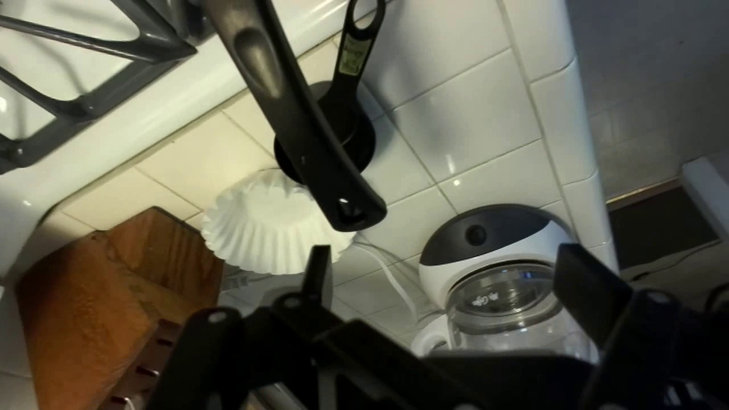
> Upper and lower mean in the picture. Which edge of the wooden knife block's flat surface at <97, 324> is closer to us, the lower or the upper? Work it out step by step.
Normal (right, down, forward): x=-0.47, y=-0.45, z=-0.76
Result: Lower.
